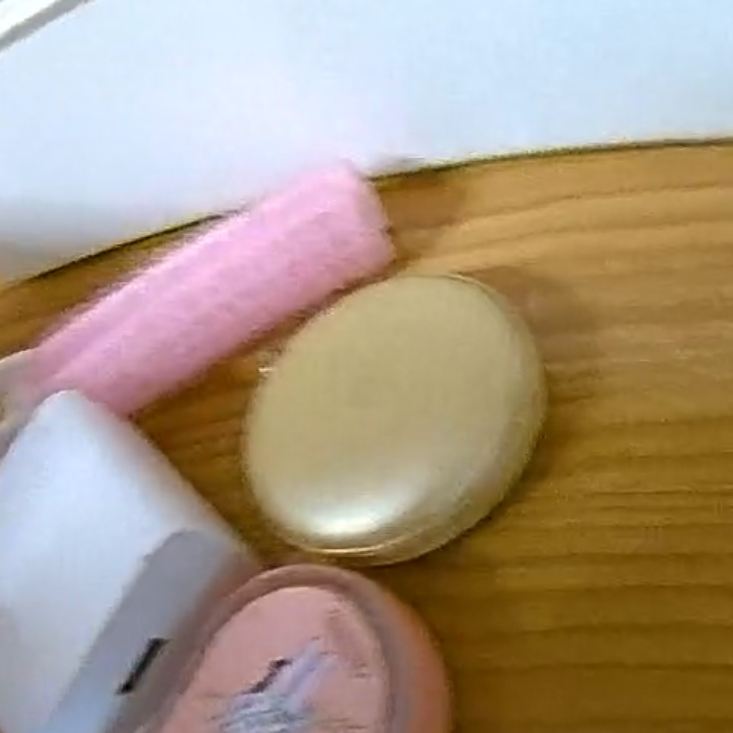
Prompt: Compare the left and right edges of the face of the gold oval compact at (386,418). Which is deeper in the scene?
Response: Left

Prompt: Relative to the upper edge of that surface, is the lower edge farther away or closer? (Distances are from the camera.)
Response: Closer

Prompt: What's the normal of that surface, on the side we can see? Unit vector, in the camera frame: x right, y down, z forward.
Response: x=-0.45, y=-0.48, z=-0.75

